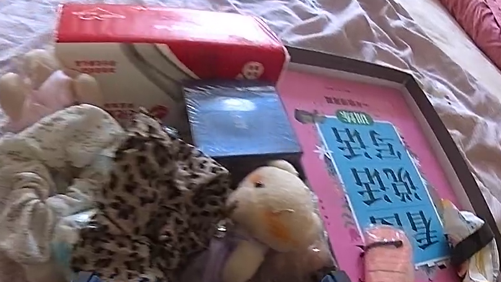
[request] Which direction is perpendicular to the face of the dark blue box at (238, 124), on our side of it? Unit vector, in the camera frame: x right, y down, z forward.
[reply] x=0.25, y=-0.64, z=-0.72
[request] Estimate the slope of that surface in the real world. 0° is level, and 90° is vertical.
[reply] 5 degrees
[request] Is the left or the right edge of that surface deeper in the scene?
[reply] right
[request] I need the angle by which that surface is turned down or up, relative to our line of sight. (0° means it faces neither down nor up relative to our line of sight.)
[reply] 44 degrees up
